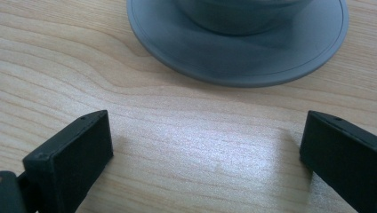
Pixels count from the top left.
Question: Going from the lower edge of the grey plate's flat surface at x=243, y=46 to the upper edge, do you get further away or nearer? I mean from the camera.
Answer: further away

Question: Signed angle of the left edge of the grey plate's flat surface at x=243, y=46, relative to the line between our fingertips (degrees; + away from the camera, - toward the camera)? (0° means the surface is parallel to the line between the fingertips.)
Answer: 1

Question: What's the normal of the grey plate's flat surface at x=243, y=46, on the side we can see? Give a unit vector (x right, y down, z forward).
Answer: x=-0.01, y=-0.43, z=-0.90

